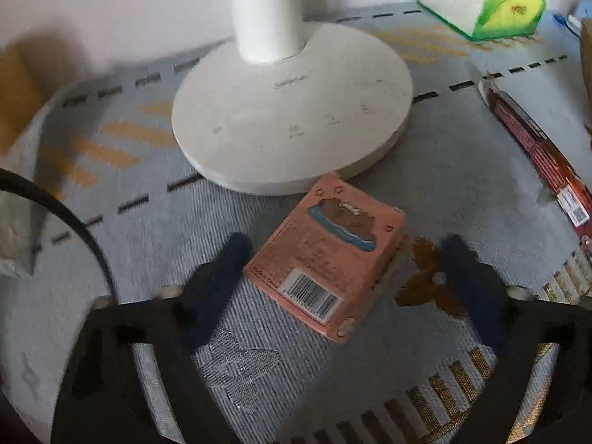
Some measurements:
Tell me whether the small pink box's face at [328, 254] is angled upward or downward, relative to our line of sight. Up.
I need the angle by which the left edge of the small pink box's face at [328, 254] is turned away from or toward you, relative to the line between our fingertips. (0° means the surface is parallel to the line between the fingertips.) 0°.
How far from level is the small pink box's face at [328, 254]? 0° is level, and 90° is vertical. 0°.
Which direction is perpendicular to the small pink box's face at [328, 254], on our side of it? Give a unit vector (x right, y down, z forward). x=-0.14, y=-0.40, z=-0.91
